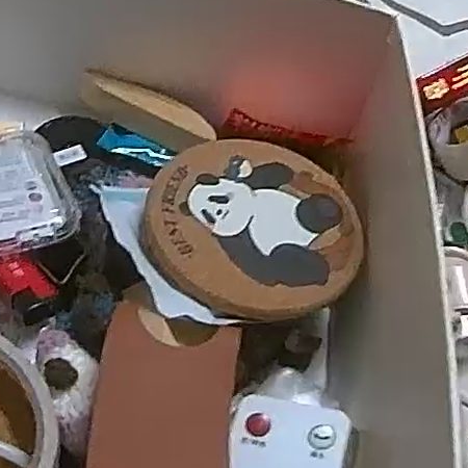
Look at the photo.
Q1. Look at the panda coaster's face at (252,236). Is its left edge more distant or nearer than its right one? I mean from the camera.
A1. nearer

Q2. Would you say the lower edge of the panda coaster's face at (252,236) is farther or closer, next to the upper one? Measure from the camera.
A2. closer

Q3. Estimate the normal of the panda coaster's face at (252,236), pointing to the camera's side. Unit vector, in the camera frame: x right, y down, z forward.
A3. (0.22, -0.60, -0.77)

